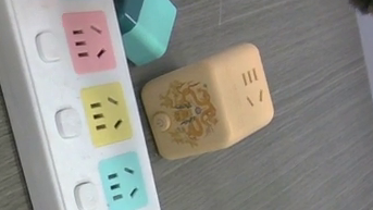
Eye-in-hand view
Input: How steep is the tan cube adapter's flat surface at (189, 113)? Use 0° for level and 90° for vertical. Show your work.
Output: Normal (right, down, forward): x=-0.51, y=0.23, z=-0.83
Up: x=0.79, y=-0.23, z=-0.57
Result: 89°
